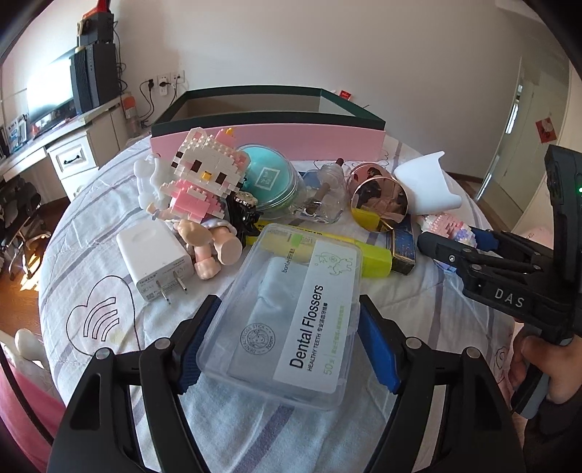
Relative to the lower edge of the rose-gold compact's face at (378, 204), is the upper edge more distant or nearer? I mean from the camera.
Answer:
nearer
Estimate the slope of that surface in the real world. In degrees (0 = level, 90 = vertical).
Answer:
70 degrees
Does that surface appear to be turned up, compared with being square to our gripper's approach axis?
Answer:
no
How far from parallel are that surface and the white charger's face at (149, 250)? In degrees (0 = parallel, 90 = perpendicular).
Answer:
71 degrees
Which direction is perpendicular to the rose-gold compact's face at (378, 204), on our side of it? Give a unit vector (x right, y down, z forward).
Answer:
x=-0.03, y=0.42, z=-0.91
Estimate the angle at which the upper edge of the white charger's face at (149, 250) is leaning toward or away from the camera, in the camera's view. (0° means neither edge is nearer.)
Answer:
away from the camera by 43 degrees
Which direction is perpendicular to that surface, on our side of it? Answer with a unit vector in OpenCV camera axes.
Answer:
x=0.15, y=-0.70, z=-0.70
